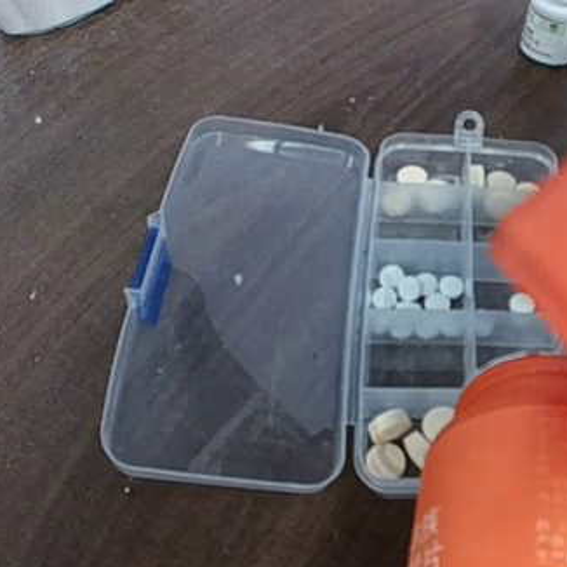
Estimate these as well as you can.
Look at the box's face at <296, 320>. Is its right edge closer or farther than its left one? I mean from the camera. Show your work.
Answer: Normal (right, down, forward): [-0.20, -0.57, -0.80]
Result: closer
